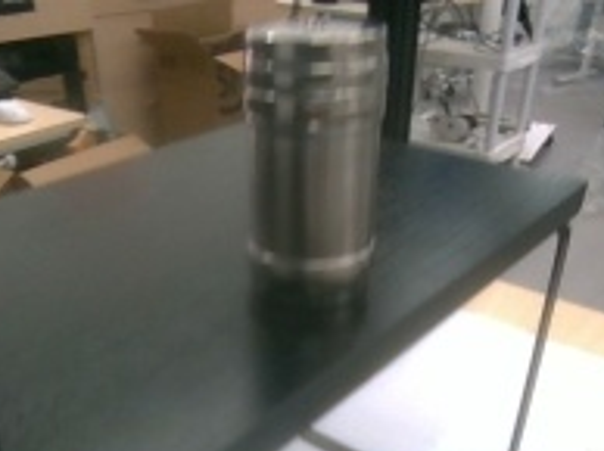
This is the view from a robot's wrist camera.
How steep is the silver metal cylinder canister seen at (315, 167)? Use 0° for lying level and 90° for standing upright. 88 degrees
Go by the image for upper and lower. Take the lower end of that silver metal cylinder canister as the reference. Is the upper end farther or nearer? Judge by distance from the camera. nearer
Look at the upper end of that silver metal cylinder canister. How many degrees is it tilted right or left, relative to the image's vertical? right by 4 degrees
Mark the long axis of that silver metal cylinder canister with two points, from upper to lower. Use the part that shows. (324, 19) and (307, 299)
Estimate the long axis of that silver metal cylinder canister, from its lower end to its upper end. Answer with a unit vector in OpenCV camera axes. [0.05, -0.92, -0.38]
